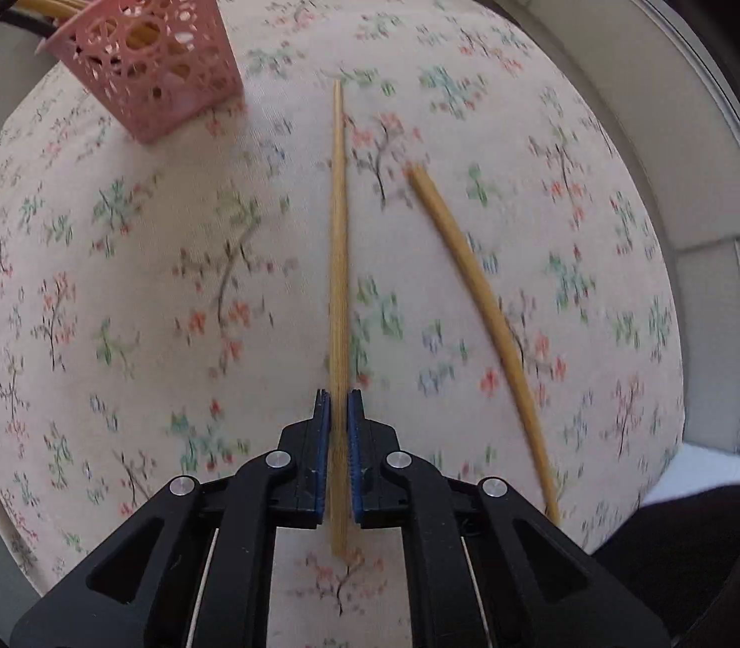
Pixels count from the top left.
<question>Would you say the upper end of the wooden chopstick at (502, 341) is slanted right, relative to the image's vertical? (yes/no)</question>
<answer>No</answer>
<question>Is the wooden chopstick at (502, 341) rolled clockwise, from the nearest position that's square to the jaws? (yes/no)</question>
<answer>No</answer>
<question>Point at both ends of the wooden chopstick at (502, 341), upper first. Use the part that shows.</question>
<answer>(411, 167) and (554, 527)</answer>
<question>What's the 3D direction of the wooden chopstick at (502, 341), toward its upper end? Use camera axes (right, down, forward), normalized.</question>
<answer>[-0.44, -0.90, -0.01]</answer>
